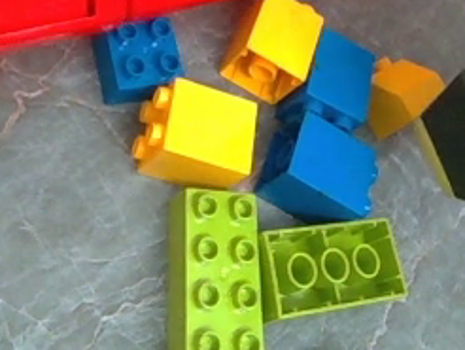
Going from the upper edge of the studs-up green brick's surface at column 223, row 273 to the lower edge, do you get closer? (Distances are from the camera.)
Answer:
yes
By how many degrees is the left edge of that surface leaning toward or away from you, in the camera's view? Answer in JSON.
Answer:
{"direction": "toward", "degrees": 24}
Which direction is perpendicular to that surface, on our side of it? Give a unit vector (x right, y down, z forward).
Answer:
(0.40, -0.27, -0.87)
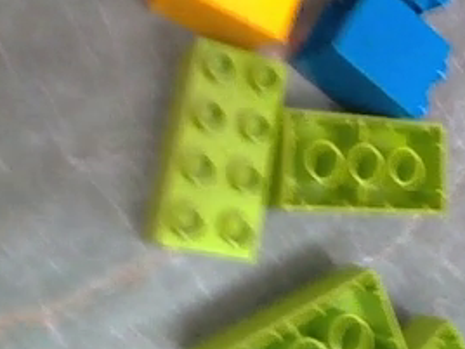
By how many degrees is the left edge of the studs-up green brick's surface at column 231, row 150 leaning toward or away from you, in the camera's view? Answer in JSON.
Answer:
{"direction": "toward", "degrees": 19}
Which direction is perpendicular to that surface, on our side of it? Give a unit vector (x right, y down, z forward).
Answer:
(0.33, -0.02, -0.94)
